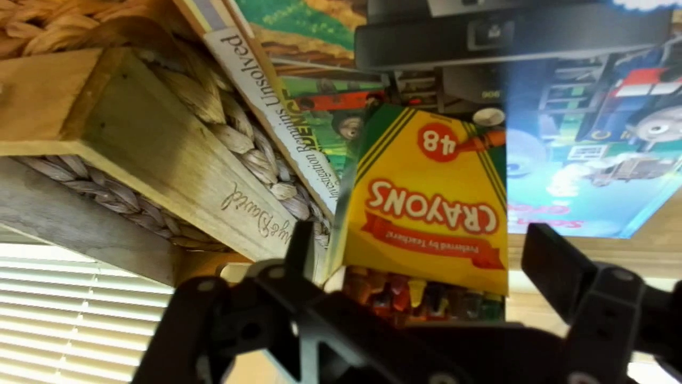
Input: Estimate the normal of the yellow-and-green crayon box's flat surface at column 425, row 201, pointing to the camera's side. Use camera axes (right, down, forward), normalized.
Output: (0.16, -0.38, -0.91)
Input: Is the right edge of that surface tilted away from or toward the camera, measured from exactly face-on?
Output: Away.
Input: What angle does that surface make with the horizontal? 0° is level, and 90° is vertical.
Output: 89°.
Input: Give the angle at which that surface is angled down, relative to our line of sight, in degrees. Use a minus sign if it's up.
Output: -23
